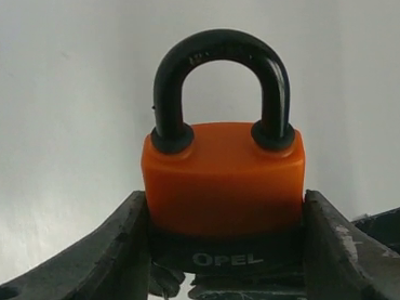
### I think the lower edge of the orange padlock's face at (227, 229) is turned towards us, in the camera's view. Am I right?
nope

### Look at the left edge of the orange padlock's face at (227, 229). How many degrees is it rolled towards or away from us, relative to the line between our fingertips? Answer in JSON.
{"direction": "towards", "degrees": 2}

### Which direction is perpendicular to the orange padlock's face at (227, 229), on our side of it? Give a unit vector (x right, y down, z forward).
[-0.03, 0.48, -0.88]

